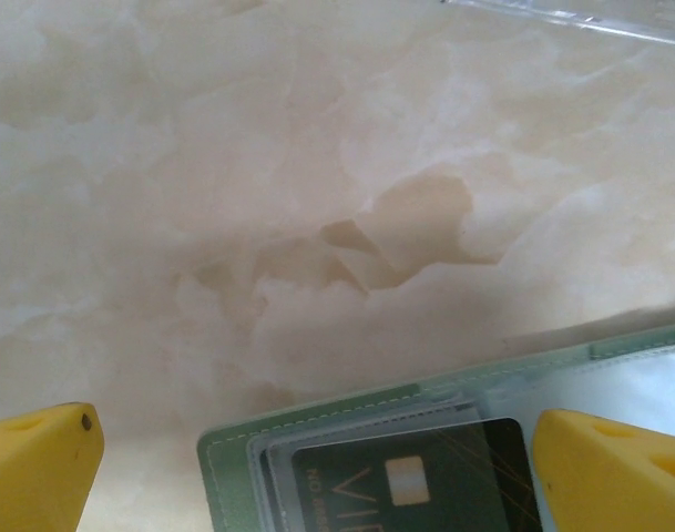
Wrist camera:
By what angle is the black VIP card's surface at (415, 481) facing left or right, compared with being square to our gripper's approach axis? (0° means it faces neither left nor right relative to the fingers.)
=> 5° left.
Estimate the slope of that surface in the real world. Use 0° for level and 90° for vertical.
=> 1°.
